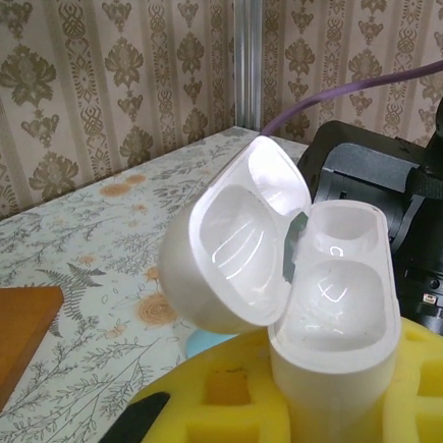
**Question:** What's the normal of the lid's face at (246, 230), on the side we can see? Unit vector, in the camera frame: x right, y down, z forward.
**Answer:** [0.73, -0.45, -0.51]

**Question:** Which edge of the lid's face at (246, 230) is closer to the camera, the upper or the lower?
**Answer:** lower

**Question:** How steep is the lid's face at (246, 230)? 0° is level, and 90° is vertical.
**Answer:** 51°

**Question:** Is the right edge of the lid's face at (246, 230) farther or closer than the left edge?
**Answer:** farther

